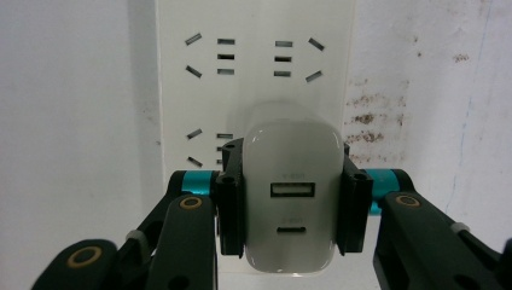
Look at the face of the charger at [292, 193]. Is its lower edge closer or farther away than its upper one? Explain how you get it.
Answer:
Normal (right, down, forward): x=0.01, y=0.23, z=-0.97
Result: Farther away.
